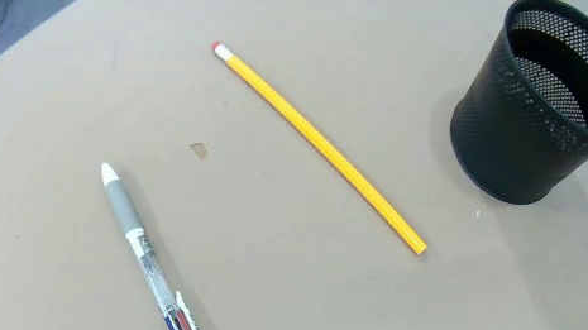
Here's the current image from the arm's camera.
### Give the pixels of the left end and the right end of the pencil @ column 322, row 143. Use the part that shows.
column 213, row 44 and column 422, row 251

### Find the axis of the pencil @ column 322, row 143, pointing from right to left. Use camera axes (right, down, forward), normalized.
x=-0.66, y=-0.69, z=0.31

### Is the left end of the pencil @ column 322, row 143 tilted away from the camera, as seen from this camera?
yep

